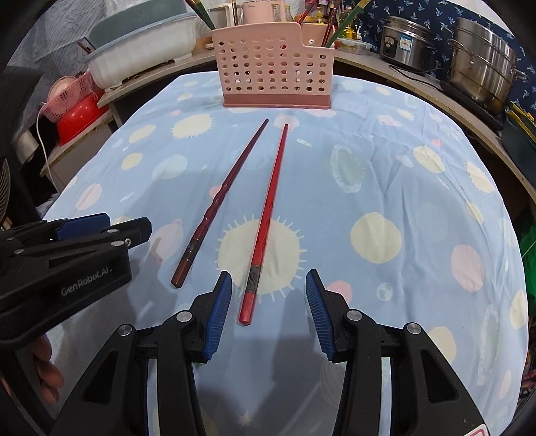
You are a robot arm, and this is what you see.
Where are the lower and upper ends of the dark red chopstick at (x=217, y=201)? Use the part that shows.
(x=174, y=287) and (x=267, y=119)
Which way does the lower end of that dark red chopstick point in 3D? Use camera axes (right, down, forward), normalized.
x=-0.27, y=0.77, z=-0.58
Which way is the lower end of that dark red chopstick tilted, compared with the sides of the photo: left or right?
left
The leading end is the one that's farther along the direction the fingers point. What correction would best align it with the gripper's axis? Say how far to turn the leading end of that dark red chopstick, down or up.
turn it down by 41°
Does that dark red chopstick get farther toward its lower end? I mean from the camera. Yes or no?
no
